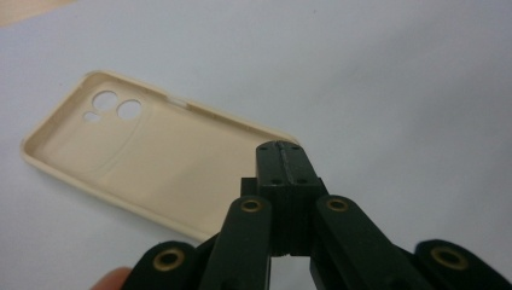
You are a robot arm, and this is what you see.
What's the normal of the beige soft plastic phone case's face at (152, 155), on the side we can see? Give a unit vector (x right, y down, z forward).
(0.06, -0.49, -0.87)

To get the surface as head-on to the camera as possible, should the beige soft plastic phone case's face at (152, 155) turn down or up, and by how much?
Turn it 28° down.

